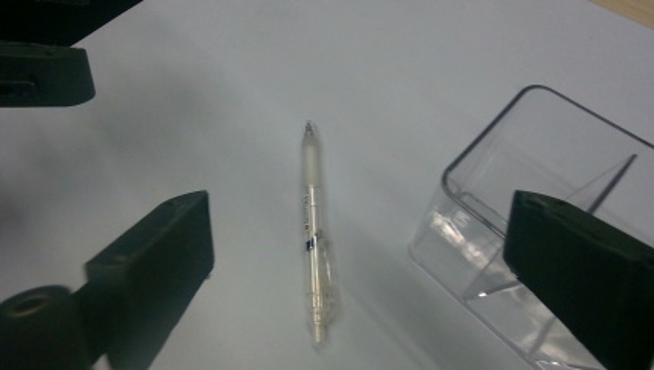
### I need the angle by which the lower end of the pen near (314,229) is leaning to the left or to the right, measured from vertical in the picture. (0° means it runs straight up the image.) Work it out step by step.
Ends: lower (322,345); upper (307,122)
Result: right by 4°

